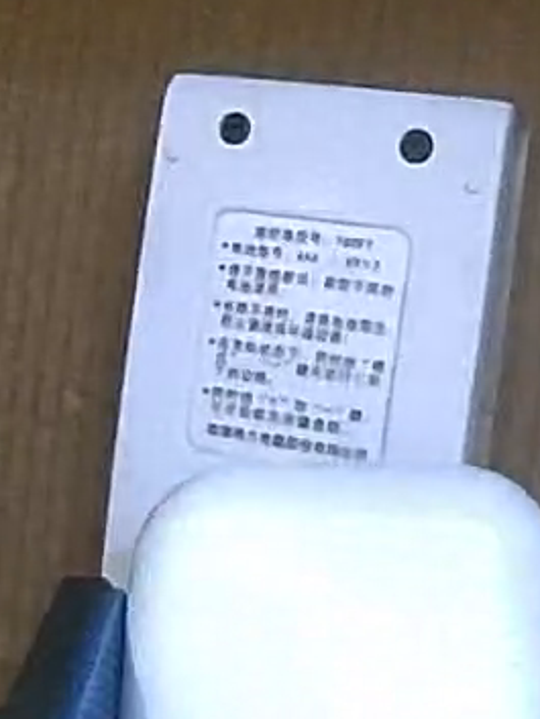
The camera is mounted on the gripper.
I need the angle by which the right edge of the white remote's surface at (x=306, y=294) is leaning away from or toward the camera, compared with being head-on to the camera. 17° toward
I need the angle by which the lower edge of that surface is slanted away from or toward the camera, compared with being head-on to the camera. 3° toward
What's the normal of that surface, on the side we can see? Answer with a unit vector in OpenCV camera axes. x=-0.31, y=0.01, z=-0.95
